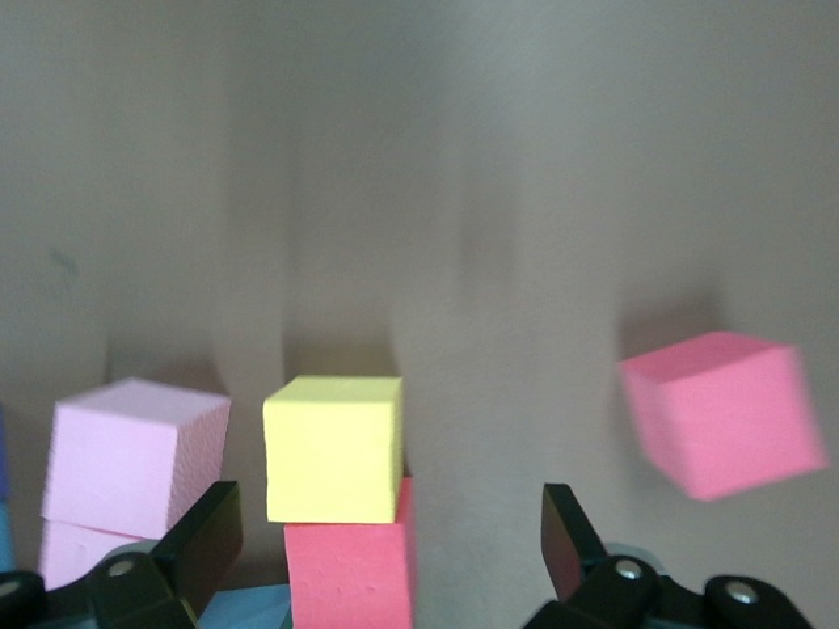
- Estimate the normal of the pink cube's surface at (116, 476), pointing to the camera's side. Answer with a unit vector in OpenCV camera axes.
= (-0.03, 0.07, -1.00)
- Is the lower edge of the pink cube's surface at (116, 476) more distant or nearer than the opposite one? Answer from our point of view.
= More distant.
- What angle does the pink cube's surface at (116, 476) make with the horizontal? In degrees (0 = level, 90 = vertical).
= 1°.
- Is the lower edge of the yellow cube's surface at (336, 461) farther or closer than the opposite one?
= Farther.
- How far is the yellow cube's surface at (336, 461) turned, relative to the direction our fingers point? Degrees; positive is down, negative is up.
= 0
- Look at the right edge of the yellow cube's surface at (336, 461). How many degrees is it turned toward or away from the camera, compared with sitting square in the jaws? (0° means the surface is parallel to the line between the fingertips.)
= 1° toward.
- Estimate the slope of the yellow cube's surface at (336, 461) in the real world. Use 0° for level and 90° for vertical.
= 1°.
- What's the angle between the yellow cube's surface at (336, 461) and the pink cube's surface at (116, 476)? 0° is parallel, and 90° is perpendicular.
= 1°.
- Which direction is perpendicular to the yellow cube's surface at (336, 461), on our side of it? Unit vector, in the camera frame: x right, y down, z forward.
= (-0.03, 0.08, -1.00)
